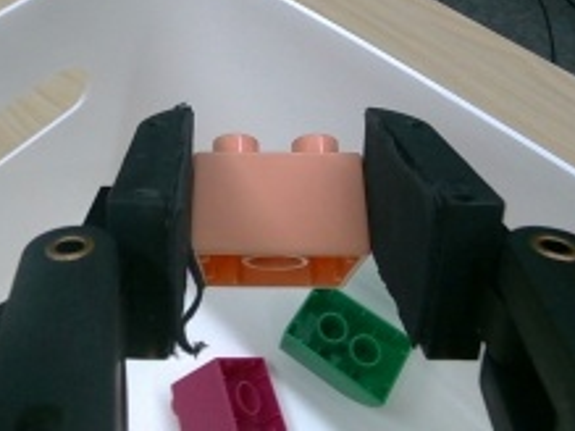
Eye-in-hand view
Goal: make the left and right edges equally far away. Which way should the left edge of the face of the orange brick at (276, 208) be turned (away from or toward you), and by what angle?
Turn it 6 degrees away from me
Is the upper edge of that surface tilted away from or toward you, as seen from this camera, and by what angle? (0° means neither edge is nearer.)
7 degrees away from me
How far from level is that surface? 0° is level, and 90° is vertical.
20 degrees
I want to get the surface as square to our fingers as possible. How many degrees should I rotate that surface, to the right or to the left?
Turn it 1 degree to the left
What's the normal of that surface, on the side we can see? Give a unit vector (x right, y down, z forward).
[0.12, -0.11, -0.99]
